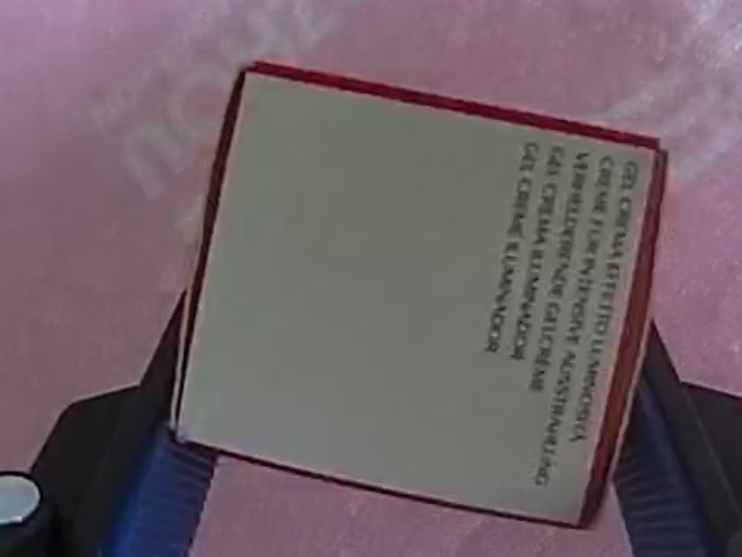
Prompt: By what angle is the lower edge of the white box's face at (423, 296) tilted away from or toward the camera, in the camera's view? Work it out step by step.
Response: Normal (right, down, forward): x=-0.12, y=0.03, z=-0.99
Result: away from the camera by 3 deg

